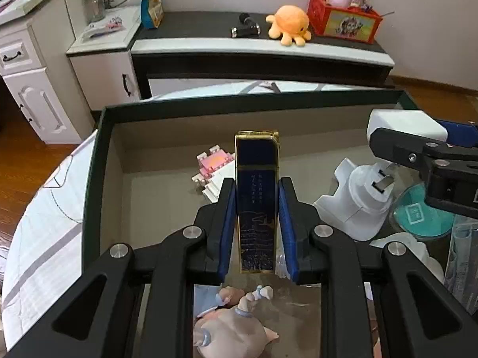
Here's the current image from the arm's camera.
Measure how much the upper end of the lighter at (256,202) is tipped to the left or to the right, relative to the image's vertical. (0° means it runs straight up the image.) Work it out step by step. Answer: Ends: upper (254,131); lower (258,272)
Result: to the left by 1 degree
